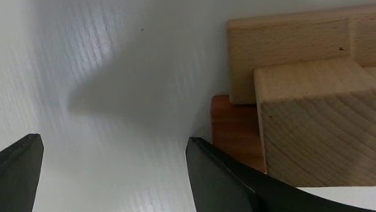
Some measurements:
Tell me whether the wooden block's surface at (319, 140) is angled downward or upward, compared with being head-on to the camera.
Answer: down
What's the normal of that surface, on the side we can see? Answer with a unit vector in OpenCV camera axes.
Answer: (-0.08, 0.38, -0.92)
